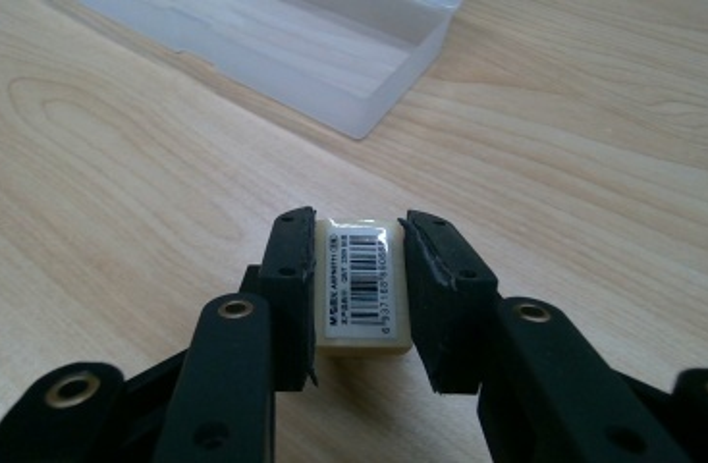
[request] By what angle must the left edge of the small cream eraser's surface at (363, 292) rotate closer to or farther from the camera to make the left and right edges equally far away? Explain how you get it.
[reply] Normal (right, down, forward): x=0.09, y=-0.48, z=-0.87
Result: Turn it 7 degrees farther from the camera.
